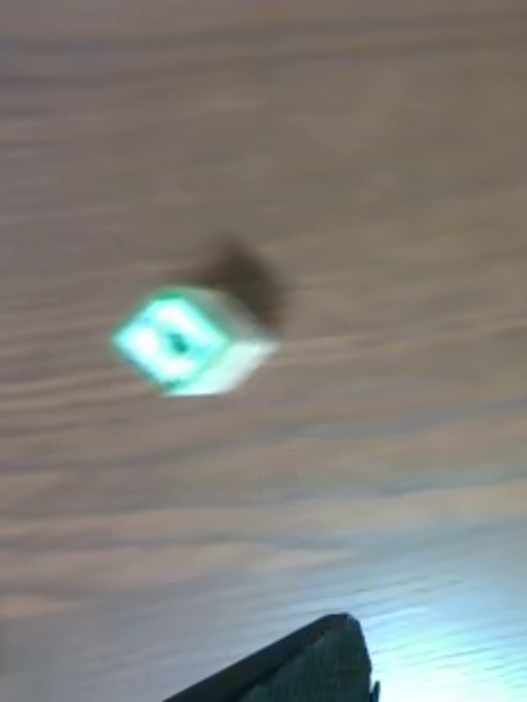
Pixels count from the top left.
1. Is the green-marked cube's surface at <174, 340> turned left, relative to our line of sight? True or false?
true
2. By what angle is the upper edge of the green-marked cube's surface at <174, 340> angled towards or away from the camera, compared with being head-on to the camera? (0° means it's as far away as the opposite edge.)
towards by 3 deg
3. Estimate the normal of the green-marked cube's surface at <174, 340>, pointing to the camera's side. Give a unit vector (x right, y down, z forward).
(-0.41, 0.05, -0.91)
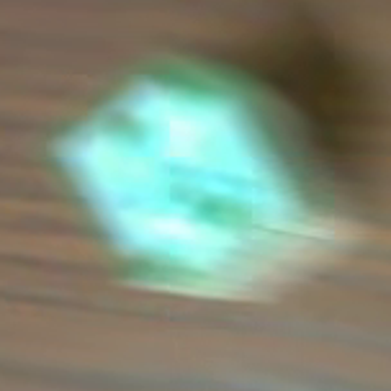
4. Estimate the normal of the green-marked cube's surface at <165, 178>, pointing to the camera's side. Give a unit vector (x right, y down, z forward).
(-0.44, -0.06, -0.90)
